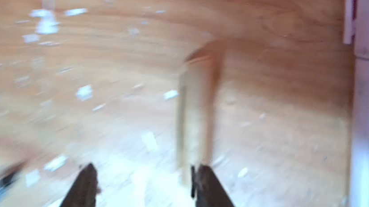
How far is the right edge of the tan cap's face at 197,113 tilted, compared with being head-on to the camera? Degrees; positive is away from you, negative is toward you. -11
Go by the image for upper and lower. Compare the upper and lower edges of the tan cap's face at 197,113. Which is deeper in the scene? Lower.
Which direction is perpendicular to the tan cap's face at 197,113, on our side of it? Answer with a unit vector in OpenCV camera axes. [-0.22, 0.27, -0.94]
